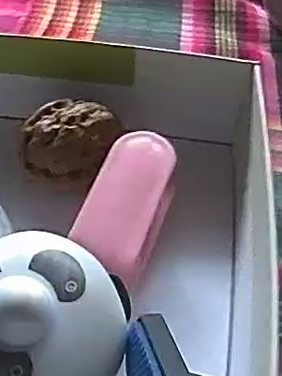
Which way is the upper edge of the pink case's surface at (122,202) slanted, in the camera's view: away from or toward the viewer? Away.
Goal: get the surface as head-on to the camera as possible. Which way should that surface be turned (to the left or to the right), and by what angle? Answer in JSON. {"turn": "left", "degrees": 1}
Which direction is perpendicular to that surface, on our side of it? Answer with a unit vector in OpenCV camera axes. [0.03, -0.53, -0.85]
